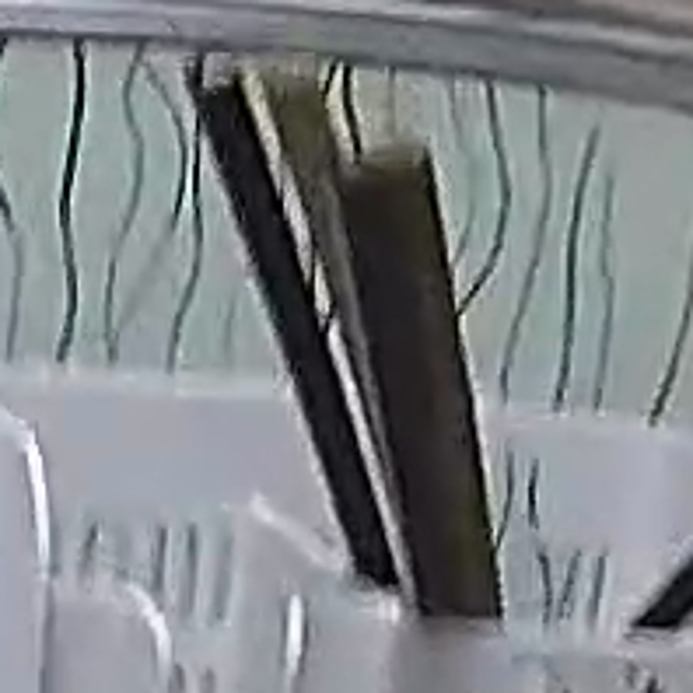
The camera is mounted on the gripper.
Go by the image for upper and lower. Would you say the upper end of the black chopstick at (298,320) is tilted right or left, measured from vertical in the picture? left
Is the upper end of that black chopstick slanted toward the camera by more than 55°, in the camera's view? no
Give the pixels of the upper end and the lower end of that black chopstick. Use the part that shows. (207,61) and (382,583)
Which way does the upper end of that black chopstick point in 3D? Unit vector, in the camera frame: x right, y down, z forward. x=-0.22, y=-0.76, z=-0.61
